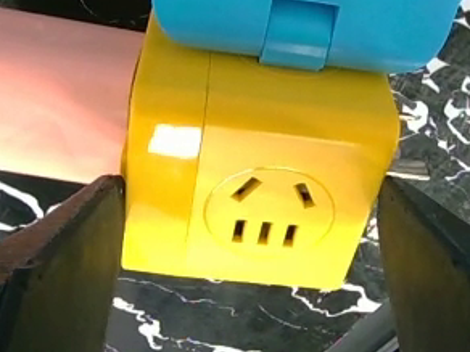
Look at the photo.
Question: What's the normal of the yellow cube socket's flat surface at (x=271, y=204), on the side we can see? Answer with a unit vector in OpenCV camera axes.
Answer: [0.00, 0.64, -0.77]

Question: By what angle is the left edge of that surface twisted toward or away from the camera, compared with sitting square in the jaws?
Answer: 2° toward

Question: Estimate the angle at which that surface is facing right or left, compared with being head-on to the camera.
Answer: 4° right

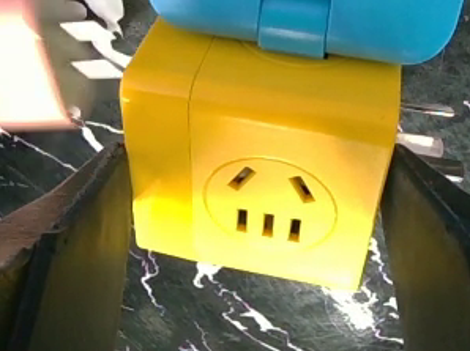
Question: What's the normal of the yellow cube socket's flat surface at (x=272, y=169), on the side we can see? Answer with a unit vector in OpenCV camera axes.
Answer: [-0.22, 0.67, -0.71]

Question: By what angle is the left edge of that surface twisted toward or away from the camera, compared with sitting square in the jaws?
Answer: 10° away

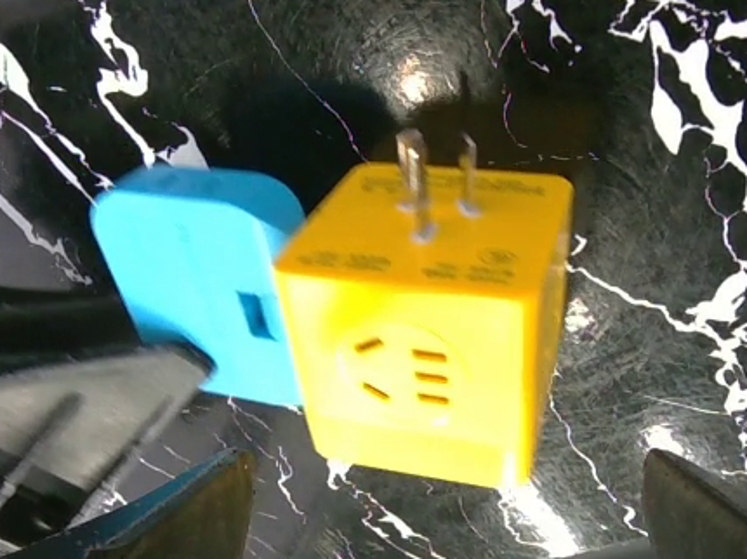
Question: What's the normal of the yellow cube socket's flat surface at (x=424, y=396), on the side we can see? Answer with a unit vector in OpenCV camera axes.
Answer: [-0.34, 0.53, -0.78]

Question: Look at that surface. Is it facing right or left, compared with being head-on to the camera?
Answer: Left

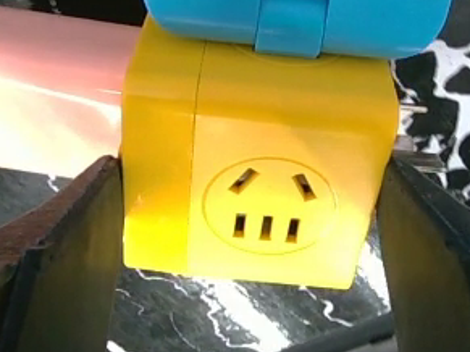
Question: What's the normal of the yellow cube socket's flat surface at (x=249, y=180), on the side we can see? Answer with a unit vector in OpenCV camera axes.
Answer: [-0.10, 0.60, -0.79]

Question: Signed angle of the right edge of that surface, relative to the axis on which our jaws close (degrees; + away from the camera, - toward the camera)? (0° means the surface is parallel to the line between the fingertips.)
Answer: -4

